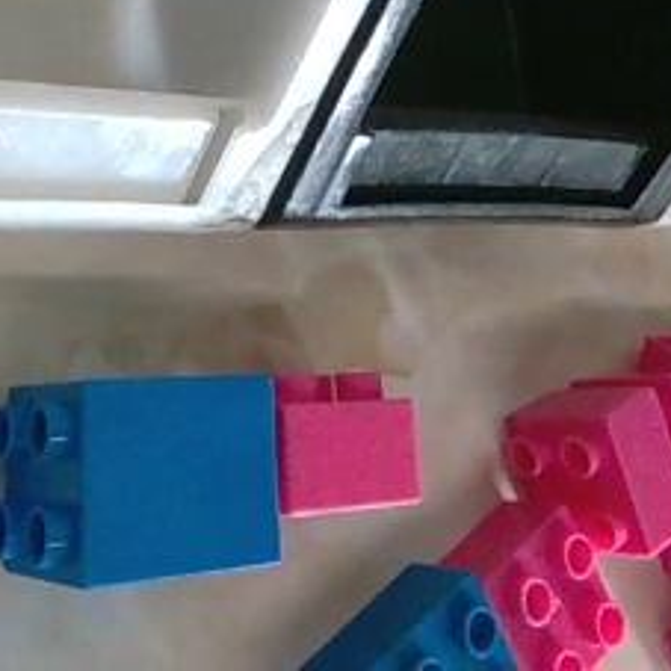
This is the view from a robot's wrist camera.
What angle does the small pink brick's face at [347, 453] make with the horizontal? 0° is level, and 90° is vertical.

1 deg

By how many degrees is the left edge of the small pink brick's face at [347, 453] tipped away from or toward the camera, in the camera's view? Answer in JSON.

{"direction": "toward", "degrees": 37}

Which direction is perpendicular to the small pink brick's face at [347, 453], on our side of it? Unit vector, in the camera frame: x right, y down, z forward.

[0.59, -0.08, -0.80]

